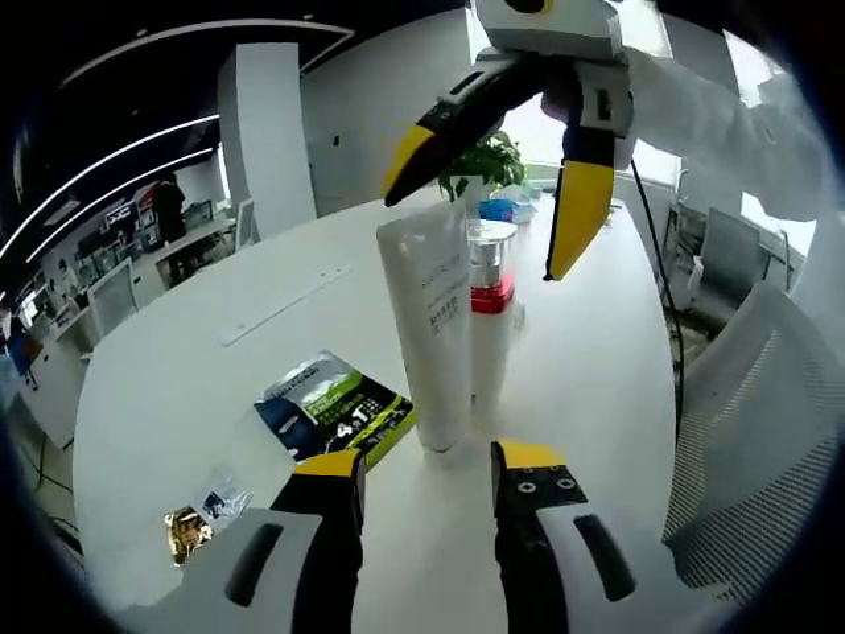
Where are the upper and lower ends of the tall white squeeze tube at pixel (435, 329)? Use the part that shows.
(422, 205) and (448, 453)
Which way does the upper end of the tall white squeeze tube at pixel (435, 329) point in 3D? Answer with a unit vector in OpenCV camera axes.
(-0.11, -0.85, -0.52)
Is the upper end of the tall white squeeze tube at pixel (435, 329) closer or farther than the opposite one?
Closer.
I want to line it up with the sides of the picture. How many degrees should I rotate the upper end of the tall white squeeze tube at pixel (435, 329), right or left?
Turn it right by 6°.
